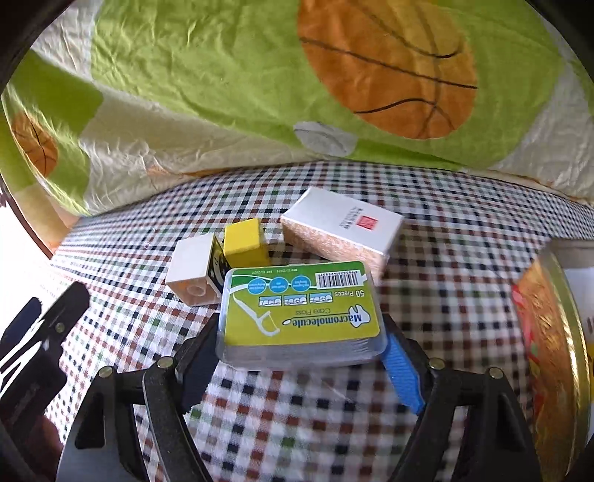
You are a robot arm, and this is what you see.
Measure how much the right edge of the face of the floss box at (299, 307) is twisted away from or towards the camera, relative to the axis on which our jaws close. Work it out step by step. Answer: Normal (right, down, forward): (-0.07, -0.69, -0.72)
Line between the fingertips: (1.00, 0.00, -0.01)
Result: 4 deg towards
